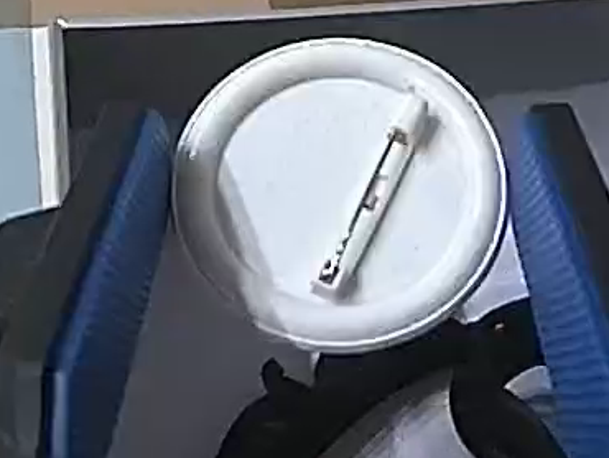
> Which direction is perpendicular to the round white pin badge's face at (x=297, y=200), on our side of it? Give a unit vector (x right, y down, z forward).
(-0.05, -0.28, -0.96)
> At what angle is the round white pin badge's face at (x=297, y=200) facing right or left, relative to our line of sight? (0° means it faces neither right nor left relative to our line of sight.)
3 degrees left.
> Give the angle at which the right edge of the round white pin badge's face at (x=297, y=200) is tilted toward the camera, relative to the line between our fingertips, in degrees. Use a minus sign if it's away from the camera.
2
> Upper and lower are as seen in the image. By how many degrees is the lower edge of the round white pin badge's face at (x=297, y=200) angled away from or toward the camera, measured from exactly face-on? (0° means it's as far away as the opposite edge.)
18 degrees toward.
